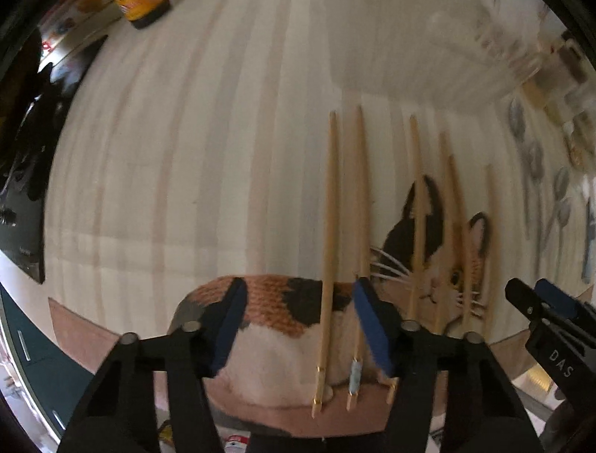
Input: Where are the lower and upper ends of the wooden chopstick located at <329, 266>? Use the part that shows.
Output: <316, 418> and <332, 111>
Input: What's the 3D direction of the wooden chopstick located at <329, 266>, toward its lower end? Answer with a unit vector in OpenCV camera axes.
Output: x=-0.05, y=1.00, z=-0.07
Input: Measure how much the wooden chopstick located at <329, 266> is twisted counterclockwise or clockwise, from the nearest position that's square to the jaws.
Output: clockwise by 2 deg
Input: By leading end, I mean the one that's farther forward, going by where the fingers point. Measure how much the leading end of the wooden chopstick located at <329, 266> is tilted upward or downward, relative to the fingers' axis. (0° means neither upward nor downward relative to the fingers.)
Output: upward by 70 deg
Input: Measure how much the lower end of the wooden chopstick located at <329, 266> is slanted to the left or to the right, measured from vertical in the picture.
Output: to the left by 3 deg
